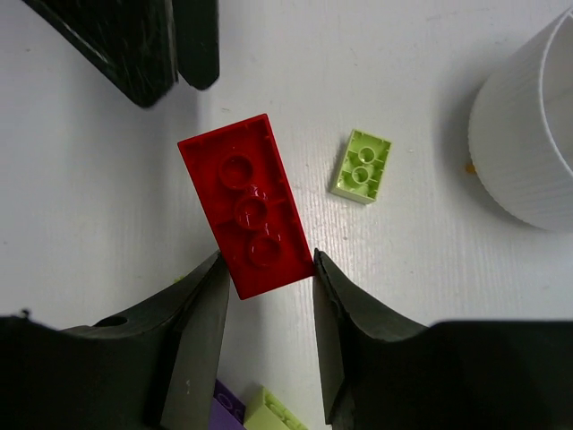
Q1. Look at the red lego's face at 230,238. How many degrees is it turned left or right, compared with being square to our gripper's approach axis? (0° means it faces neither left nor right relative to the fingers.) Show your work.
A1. Normal (right, down, forward): x=0.10, y=0.24, z=-0.97
Fingers: x=0.01, y=-0.77, z=0.64
Result: right by 7 degrees

